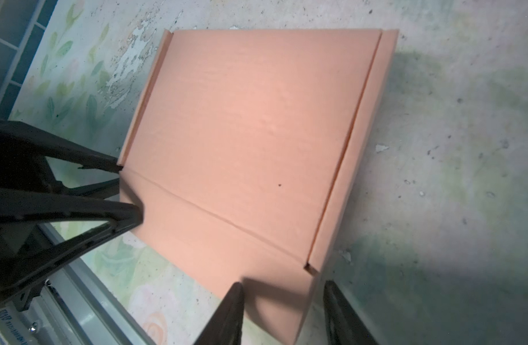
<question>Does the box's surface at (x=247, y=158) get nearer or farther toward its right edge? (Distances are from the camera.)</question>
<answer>nearer</answer>
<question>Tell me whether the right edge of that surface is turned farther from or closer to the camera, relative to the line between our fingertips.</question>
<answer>closer</answer>
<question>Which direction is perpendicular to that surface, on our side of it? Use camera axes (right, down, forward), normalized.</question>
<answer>(-0.46, -0.19, -0.87)</answer>
